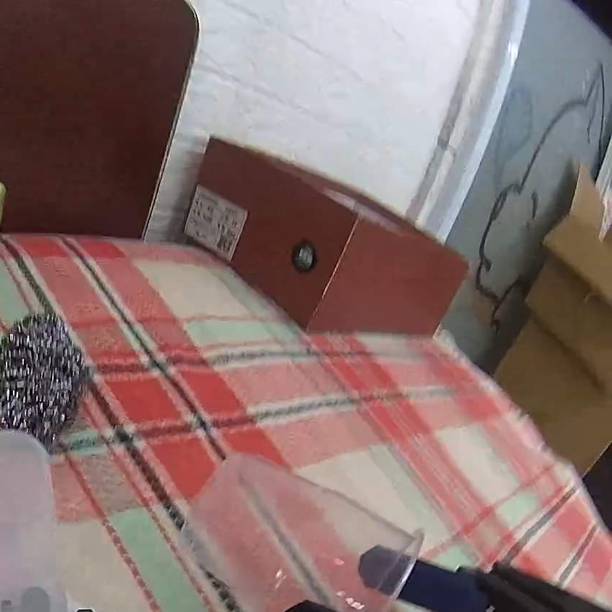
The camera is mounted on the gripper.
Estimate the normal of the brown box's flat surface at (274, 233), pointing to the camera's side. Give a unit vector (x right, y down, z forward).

(-0.58, -0.01, -0.82)

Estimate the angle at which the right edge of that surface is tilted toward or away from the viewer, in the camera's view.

toward the viewer by 39 degrees

